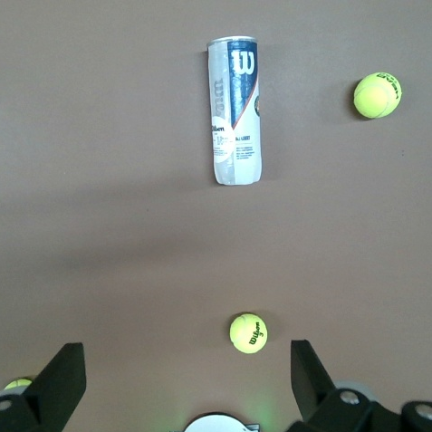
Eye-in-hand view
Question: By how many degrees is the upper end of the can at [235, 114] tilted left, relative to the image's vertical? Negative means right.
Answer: 3

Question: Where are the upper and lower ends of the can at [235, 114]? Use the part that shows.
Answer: [230, 36] and [239, 184]

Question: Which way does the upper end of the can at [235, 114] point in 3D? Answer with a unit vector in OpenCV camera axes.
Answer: x=-0.07, y=-0.97, z=-0.24

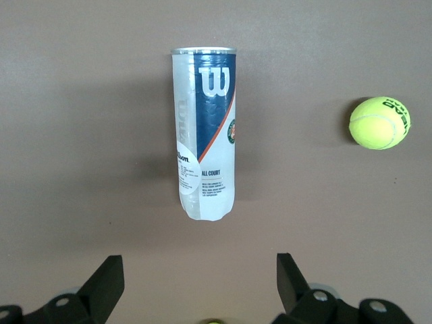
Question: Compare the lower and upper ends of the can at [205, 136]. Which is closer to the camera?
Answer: upper

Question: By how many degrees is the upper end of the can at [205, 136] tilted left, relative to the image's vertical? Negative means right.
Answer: 1

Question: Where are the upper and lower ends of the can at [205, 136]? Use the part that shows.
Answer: [204, 47] and [207, 220]

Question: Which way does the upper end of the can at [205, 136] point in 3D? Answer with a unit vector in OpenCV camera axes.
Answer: x=0.00, y=-0.94, z=-0.34

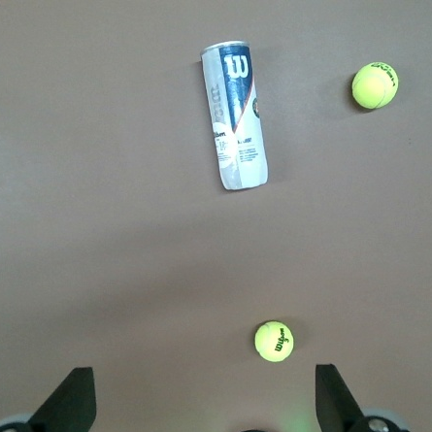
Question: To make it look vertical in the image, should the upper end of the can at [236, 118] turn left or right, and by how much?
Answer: turn it right by 10°

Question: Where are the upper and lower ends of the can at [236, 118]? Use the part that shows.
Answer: [222, 42] and [248, 187]

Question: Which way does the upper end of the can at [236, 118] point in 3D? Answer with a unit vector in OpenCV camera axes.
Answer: x=-0.19, y=-0.97, z=-0.16

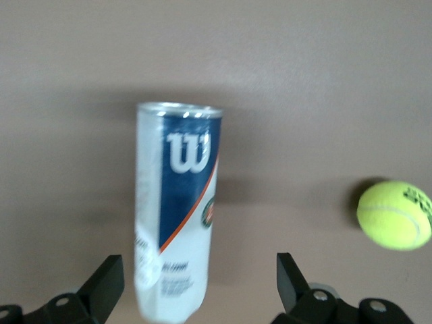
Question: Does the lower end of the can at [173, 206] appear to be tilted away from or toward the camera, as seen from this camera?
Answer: away

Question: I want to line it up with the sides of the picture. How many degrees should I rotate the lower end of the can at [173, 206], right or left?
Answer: turn it right by 2°

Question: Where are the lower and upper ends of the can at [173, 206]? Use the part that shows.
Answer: [169, 323] and [177, 103]

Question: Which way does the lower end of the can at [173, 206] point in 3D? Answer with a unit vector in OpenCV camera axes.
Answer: x=-0.08, y=0.96, z=0.26

